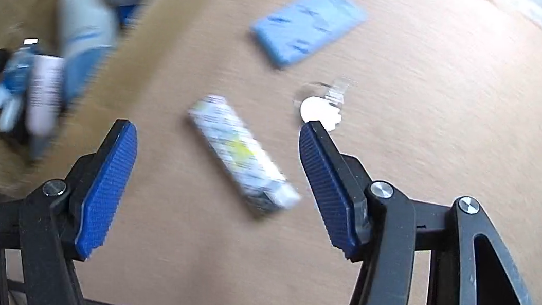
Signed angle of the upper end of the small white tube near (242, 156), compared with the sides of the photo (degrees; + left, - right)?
35
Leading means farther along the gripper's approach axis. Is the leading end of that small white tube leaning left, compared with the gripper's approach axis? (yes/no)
Yes.
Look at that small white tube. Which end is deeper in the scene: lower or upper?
Upper.
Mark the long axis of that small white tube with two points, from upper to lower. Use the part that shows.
(202, 98) and (283, 213)
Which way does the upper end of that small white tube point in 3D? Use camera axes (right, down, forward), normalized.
x=-0.59, y=-0.80, z=0.13
